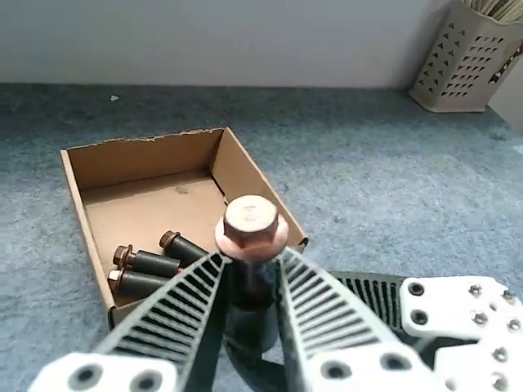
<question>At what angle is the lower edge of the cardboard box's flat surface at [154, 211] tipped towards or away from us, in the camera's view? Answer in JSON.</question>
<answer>{"direction": "towards", "degrees": 41}</answer>
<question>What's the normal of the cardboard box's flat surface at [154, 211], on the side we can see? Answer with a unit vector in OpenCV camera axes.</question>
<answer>[0.23, -0.69, -0.69]</answer>
